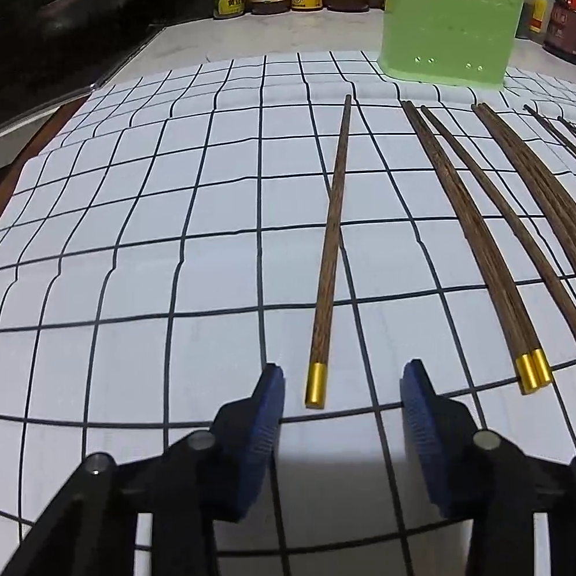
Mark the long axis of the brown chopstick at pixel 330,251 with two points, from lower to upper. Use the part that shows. 314,409 and 348,94
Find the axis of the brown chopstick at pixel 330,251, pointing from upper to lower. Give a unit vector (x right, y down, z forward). x=-0.15, y=0.79, z=-0.59
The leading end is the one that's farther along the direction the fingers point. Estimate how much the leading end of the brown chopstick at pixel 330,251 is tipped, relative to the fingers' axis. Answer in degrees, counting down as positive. -38
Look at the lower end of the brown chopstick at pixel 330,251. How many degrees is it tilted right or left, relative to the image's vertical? 6 deg left
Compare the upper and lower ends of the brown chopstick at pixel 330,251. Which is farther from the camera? the upper end
